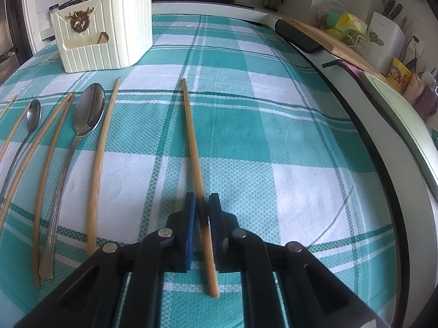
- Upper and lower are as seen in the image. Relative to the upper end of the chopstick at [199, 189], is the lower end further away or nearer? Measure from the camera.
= nearer
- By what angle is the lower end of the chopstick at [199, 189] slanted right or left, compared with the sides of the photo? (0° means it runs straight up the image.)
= right by 8°
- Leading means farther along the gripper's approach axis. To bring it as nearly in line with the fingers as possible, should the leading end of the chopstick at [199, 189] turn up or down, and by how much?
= turn it down by 38°
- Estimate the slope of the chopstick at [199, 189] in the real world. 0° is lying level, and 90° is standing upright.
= 0°
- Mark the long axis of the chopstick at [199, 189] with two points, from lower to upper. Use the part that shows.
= [216, 297] and [183, 78]
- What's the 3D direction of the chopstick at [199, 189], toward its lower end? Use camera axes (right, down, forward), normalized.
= x=0.19, y=0.83, z=-0.52
